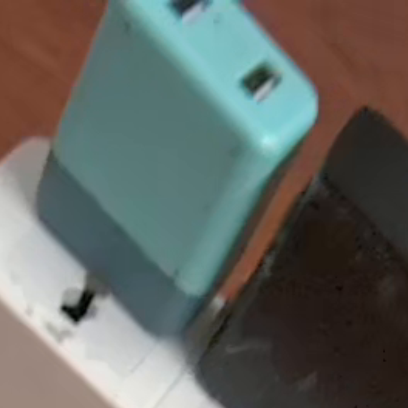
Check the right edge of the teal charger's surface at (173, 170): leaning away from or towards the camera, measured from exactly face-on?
towards the camera
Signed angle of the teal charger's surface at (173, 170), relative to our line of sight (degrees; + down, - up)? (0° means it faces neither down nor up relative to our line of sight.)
15
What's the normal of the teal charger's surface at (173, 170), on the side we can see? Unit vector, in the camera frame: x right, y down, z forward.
[-0.37, 0.25, -0.89]
